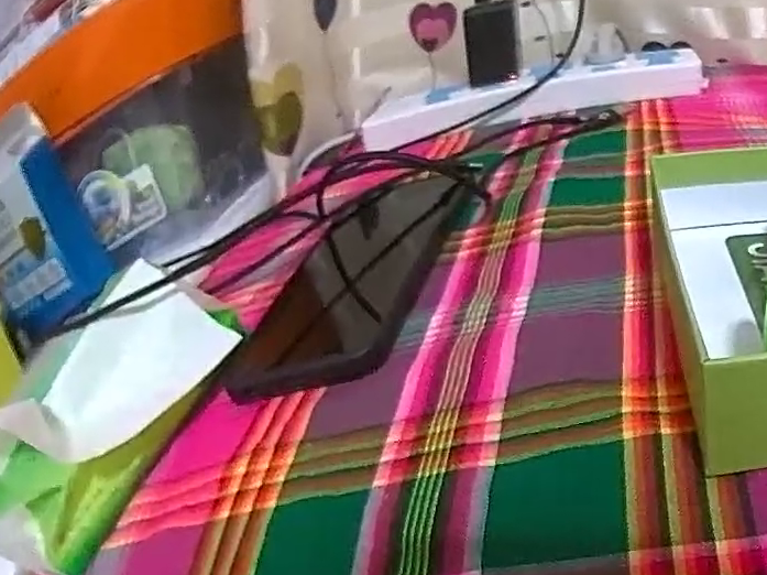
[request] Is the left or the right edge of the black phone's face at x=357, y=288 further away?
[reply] left
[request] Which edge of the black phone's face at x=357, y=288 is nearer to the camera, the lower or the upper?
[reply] lower
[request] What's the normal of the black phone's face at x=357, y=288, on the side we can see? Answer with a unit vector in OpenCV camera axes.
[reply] x=-0.32, y=-0.84, z=-0.43
